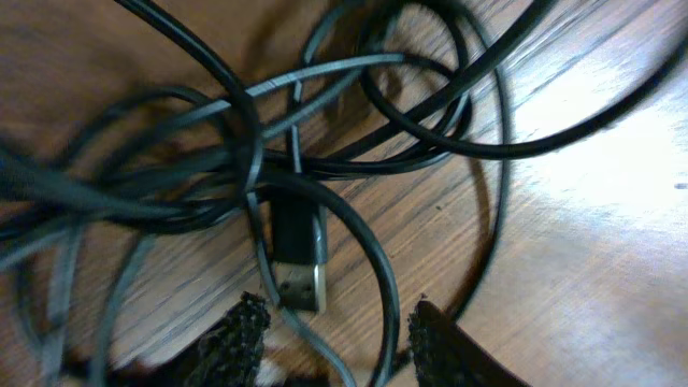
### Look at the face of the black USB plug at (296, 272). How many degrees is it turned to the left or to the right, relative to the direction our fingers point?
left by 11 degrees

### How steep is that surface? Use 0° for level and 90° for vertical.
21 degrees

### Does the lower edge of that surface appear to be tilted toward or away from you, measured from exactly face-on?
away

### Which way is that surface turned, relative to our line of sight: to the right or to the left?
left

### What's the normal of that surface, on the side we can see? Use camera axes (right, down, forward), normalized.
x=-0.19, y=0.28, z=-0.94

